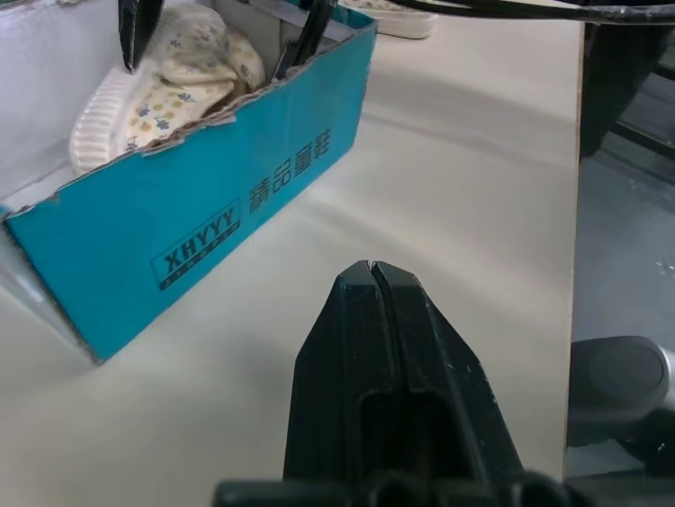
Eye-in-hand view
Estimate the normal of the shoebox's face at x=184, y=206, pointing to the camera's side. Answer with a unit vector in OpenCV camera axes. (0.84, 0.48, -0.26)
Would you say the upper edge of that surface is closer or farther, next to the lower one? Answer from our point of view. closer
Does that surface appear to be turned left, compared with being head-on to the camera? no
